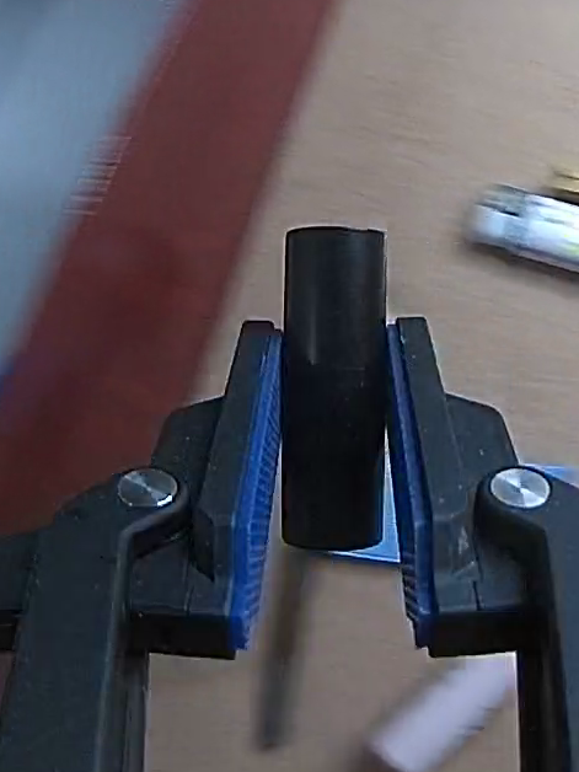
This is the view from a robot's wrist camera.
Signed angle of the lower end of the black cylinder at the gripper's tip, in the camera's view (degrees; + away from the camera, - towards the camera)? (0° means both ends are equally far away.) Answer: 5
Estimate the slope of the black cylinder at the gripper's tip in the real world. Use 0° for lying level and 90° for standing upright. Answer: 18 degrees
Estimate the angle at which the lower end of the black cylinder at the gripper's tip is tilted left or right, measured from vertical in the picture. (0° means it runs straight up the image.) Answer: 0 degrees
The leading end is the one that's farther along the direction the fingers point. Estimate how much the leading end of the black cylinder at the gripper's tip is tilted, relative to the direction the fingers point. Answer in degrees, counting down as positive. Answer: -62
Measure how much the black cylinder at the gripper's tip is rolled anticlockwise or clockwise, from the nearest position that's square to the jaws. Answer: Anticlockwise by 1 degree
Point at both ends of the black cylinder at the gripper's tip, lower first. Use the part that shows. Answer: (x=334, y=551) and (x=332, y=226)
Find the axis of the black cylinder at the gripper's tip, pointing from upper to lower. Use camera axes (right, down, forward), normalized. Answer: (0.00, 1.00, 0.08)
